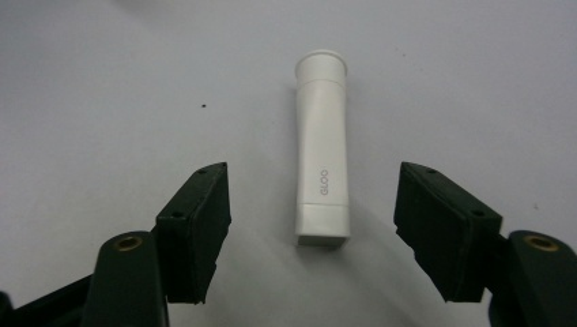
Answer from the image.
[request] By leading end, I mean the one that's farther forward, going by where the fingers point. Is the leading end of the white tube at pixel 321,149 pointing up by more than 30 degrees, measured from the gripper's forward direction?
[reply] yes
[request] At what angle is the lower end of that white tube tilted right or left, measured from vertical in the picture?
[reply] 1 degree right
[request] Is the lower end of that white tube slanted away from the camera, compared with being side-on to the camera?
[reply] no
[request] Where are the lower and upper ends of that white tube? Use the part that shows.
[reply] 323,245 and 320,50
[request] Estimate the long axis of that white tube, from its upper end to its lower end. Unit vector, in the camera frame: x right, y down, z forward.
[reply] [-0.04, 0.89, -0.46]
